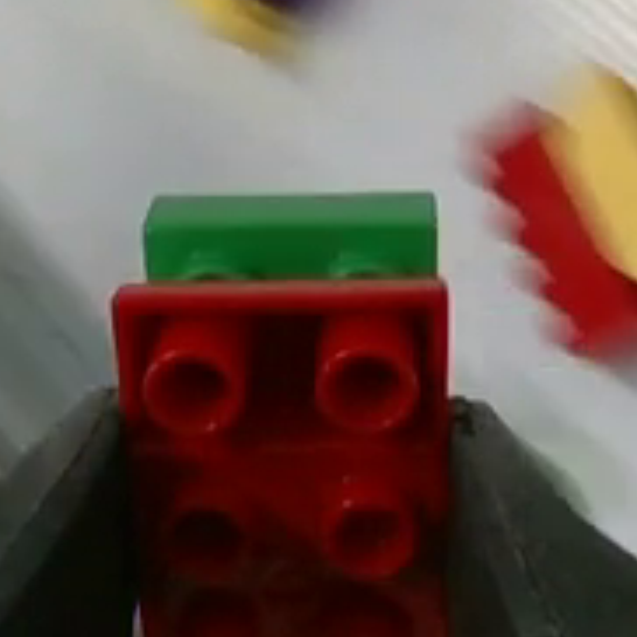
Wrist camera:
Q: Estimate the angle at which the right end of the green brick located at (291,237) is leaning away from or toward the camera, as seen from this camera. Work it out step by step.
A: Ends: right (436,235); left (144,238)
Axis, left to right (right, down, forward): [1.00, -0.01, -0.07]
Result: 5° toward
